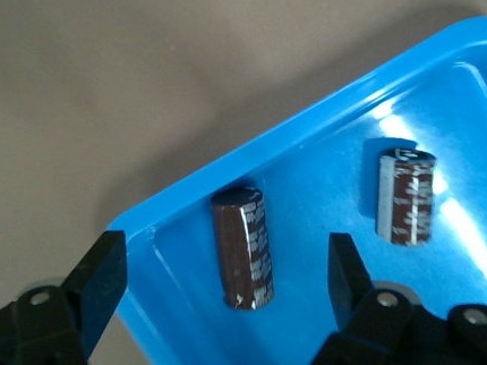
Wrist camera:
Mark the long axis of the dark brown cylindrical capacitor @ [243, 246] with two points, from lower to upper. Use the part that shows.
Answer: [250, 309] and [237, 188]
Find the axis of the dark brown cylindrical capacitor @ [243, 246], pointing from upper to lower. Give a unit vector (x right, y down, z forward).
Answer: x=0.10, y=0.92, z=0.38
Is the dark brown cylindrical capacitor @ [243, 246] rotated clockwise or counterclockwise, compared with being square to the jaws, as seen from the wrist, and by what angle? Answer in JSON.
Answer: {"direction": "CCW", "degrees": 4}
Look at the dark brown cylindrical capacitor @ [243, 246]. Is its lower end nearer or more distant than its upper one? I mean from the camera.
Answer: more distant
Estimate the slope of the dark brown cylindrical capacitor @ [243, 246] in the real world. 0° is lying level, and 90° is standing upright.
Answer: 4 deg
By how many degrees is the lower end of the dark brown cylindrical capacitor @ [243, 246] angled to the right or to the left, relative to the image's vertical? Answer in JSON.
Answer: {"direction": "right", "degrees": 6}
